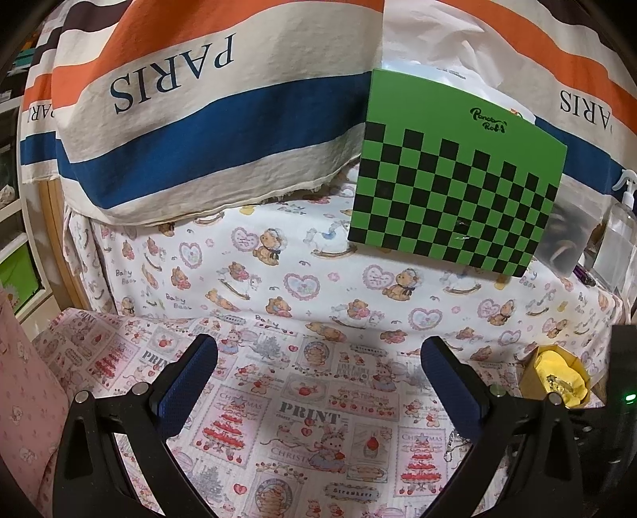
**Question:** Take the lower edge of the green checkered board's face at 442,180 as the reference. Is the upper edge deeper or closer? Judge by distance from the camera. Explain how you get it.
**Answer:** Normal (right, down, forward): [-0.19, 0.51, -0.84]
Result: Closer.

